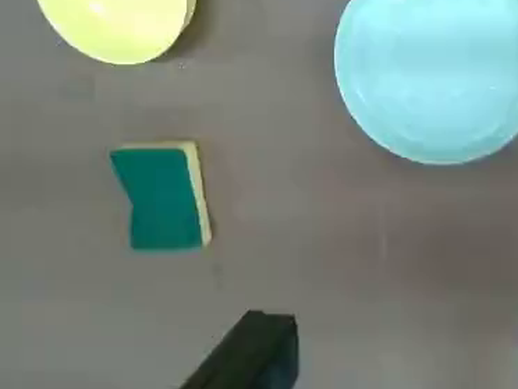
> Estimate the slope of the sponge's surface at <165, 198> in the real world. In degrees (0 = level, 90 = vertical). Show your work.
Normal (right, down, forward): (-0.28, 0.39, -0.88)
Up: (-0.31, 0.41, -0.86)
Result: 2°.
